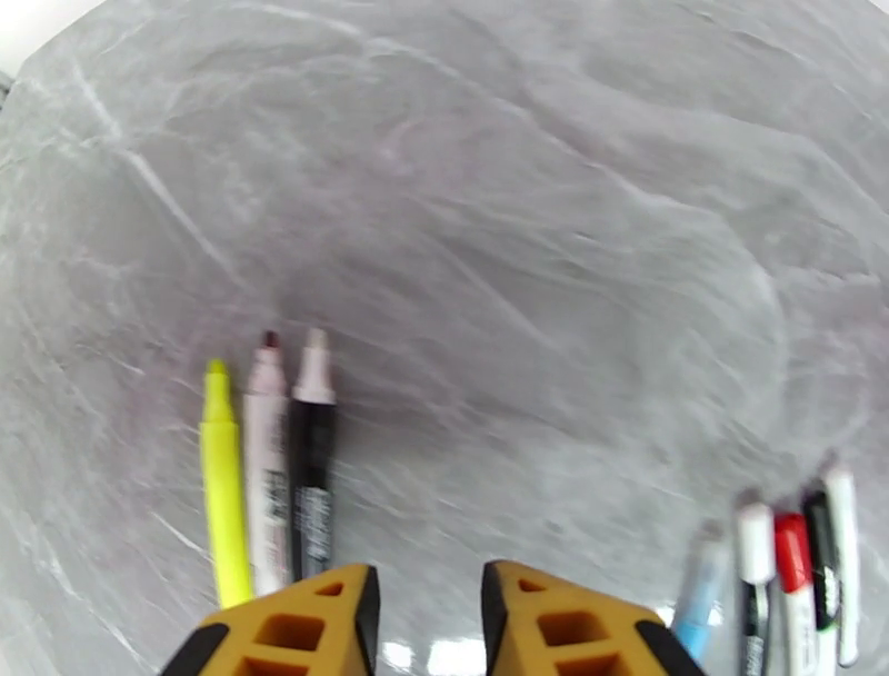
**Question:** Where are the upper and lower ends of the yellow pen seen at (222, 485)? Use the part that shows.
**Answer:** (219, 359) and (237, 608)

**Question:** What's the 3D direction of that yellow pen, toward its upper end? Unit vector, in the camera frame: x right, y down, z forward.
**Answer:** x=-0.05, y=-0.98, z=0.18

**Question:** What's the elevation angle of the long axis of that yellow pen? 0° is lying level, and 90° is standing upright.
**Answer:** 3°

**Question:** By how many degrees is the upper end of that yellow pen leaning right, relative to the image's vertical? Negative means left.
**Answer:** -4

